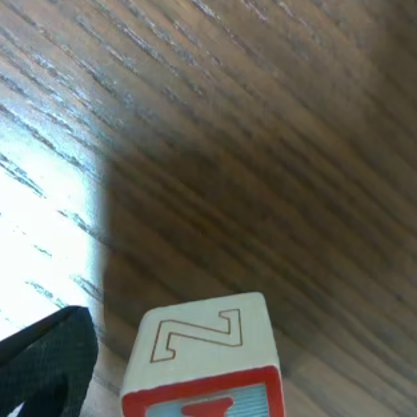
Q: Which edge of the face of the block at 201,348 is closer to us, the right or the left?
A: Right.
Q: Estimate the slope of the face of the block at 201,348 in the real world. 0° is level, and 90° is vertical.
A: 88 deg.
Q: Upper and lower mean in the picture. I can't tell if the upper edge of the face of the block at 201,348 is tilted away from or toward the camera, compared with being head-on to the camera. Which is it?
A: Away.
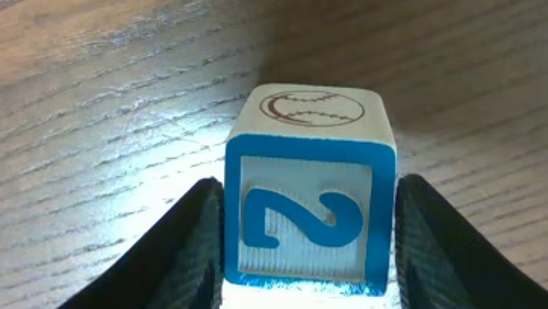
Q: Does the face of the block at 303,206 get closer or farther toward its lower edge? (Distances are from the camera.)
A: Farther.
